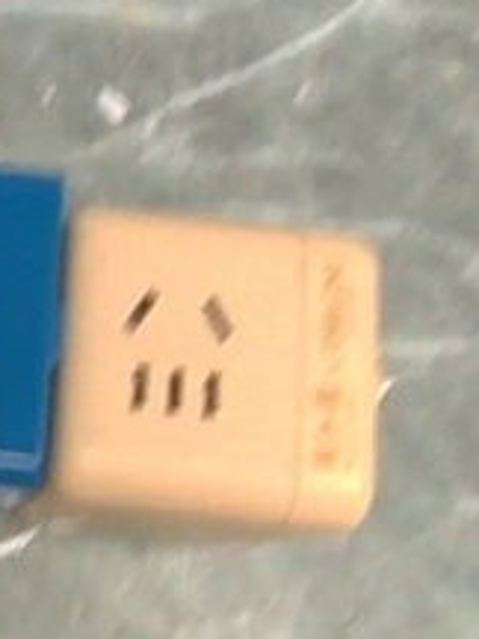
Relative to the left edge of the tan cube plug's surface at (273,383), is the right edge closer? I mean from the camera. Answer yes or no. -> no
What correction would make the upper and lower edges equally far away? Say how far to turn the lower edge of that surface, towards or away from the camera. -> turn it away from the camera by 10°
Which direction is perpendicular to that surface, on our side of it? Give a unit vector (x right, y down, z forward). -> (0.34, -0.21, -0.92)
